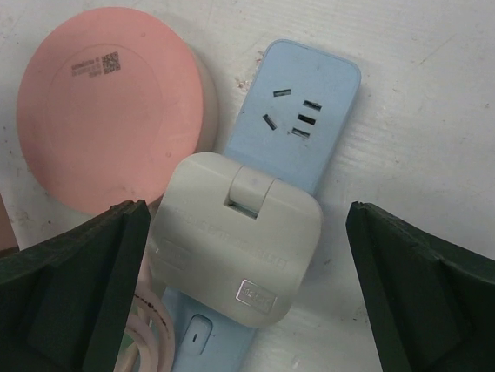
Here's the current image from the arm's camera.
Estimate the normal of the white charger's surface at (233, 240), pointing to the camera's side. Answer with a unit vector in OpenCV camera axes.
x=-0.23, y=-0.03, z=-0.97

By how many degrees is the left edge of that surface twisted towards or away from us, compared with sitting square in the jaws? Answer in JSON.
{"direction": "away", "degrees": 13}

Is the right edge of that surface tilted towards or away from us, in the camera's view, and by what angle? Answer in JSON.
{"direction": "towards", "degrees": 15}

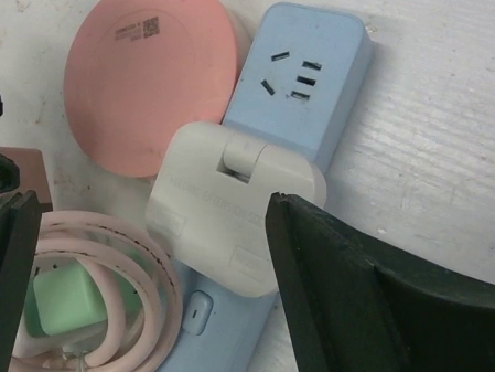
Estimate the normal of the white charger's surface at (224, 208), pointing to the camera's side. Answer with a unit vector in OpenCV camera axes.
x=-0.38, y=-0.08, z=-0.92

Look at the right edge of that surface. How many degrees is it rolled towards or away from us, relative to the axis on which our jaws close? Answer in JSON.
{"direction": "towards", "degrees": 33}

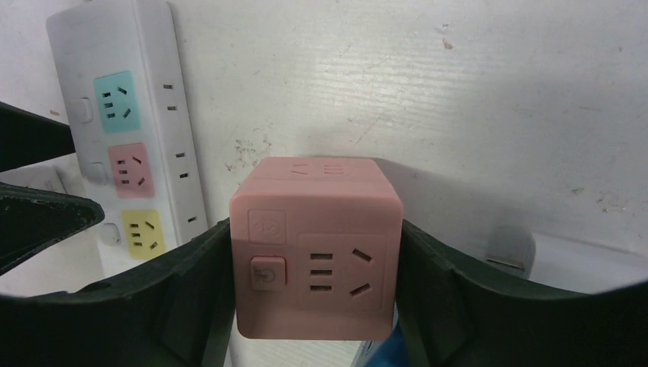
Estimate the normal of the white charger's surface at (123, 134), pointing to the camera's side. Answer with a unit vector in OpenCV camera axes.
x=-0.34, y=0.20, z=-0.92

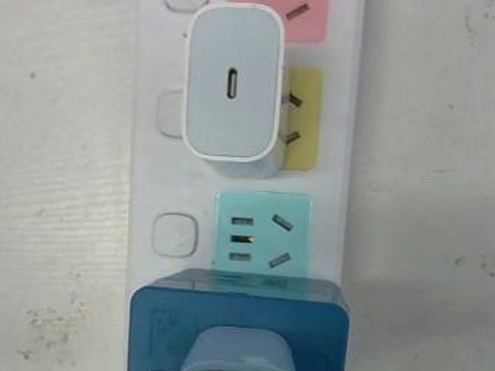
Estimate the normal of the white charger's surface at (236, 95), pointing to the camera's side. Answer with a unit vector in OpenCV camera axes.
x=-0.10, y=-0.08, z=-0.99

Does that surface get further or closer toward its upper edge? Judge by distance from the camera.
further

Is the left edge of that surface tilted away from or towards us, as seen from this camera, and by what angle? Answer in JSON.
{"direction": "away", "degrees": 7}

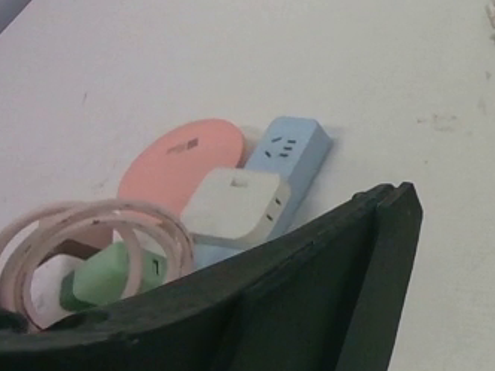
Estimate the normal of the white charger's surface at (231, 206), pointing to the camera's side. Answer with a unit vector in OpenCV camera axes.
x=-0.49, y=-0.55, z=-0.67

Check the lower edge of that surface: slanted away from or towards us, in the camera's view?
towards

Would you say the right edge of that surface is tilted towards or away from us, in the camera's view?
towards

